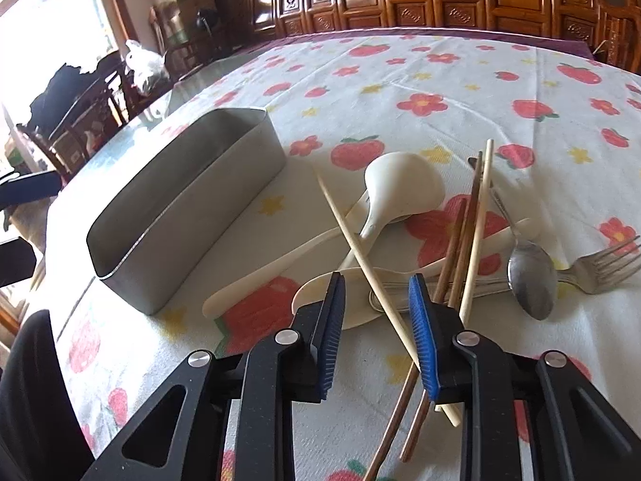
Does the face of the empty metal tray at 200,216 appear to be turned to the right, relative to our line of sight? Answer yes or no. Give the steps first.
Normal (right, down, forward): [0.78, 0.31, -0.54]
Result: yes

